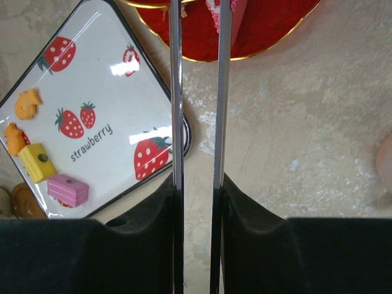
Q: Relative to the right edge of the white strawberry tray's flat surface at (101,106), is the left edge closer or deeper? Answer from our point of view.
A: Deeper
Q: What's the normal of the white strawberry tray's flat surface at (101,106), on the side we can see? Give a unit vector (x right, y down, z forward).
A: [-0.36, 0.20, -0.91]
